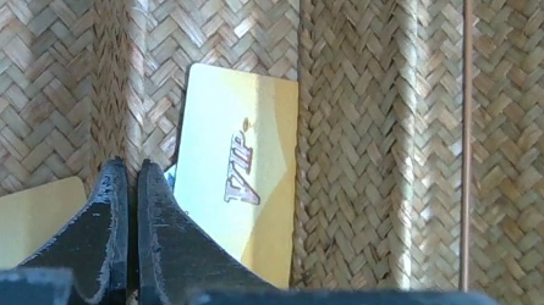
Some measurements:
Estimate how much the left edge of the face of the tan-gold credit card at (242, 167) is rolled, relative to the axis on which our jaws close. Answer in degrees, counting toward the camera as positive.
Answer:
14
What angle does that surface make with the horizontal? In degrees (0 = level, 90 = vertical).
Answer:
2°
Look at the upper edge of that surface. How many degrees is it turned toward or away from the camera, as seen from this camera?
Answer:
4° toward
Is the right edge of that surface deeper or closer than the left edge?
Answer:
Deeper
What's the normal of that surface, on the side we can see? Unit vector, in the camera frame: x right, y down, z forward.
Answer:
[0.47, 0.03, -0.88]
